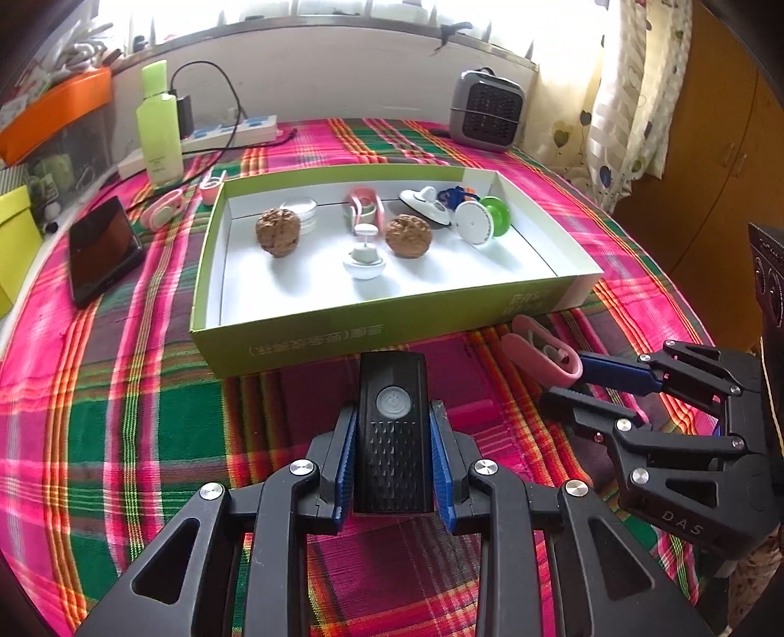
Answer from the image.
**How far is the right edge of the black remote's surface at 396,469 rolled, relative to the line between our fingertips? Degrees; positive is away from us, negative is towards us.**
0

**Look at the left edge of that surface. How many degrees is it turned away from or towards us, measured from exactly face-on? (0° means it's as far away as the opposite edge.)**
Towards by 2°

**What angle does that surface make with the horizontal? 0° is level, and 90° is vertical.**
12°

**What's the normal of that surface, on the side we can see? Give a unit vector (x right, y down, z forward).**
[0.02, -0.49, -0.87]

